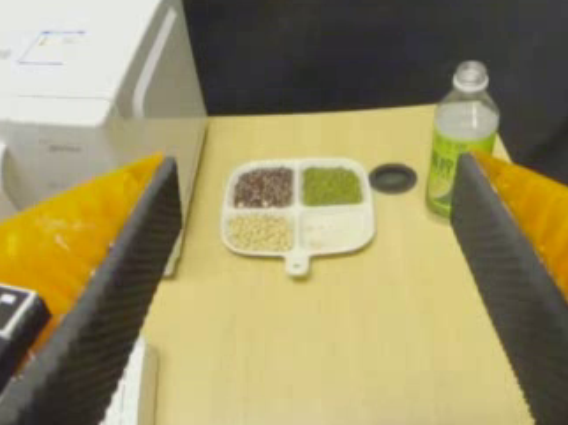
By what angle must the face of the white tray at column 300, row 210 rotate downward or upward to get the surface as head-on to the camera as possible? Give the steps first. Normal (right, down, forward): x=-0.10, y=-0.63, z=-0.77
Result: Turn it downward by 40 deg
